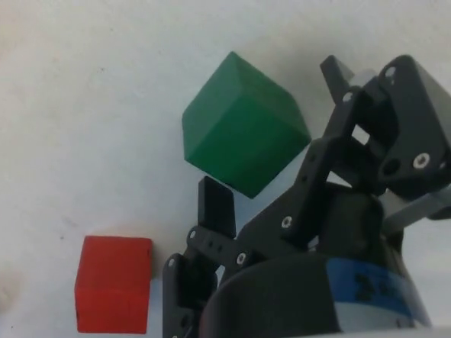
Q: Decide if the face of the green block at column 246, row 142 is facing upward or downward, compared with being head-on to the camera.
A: down
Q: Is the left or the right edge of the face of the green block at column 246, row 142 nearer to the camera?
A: left
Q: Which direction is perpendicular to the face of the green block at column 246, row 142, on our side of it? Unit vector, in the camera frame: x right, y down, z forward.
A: x=0.09, y=0.58, z=-0.81
